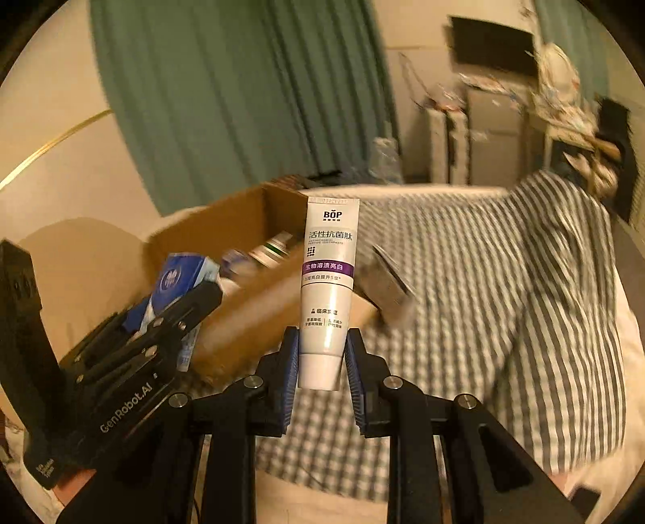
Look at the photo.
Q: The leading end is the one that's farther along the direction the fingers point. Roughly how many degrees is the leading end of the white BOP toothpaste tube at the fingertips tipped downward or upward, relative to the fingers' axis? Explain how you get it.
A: Ends: upper [332, 197]; lower [320, 390]
Axis, lower to upper (right, down, forward): x=0.07, y=-0.96, z=0.28
Fingers: x=0.00, y=-0.22, z=0.97
Result: Up by 60°
